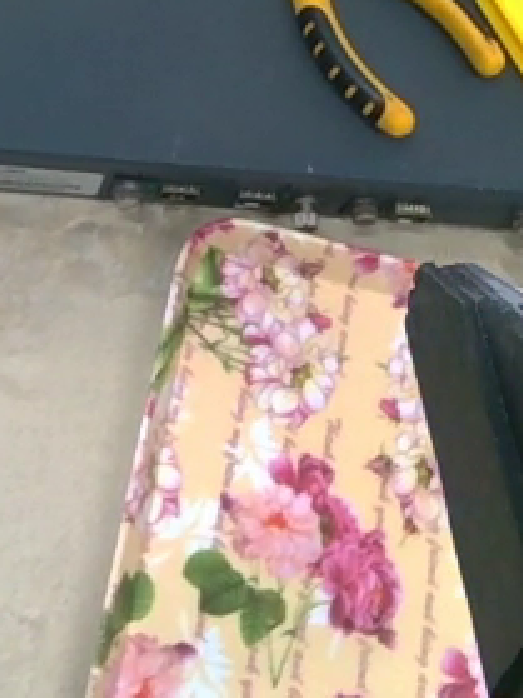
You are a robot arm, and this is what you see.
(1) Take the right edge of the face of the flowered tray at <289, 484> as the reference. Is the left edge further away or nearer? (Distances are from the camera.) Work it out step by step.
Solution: Normal (right, down, forward): x=0.26, y=-0.26, z=-0.93
Result: Nearer.
